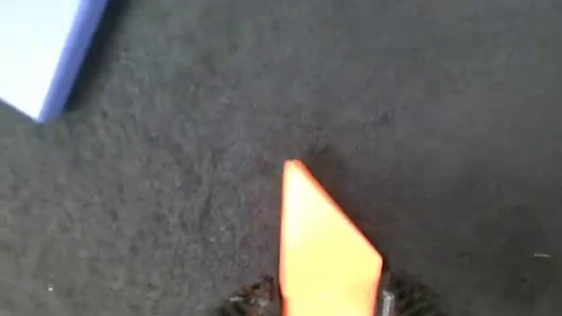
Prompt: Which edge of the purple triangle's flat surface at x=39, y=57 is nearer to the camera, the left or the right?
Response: right

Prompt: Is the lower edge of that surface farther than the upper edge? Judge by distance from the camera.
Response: yes

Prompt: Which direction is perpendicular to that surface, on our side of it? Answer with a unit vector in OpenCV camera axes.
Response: [-0.08, 0.30, -0.95]

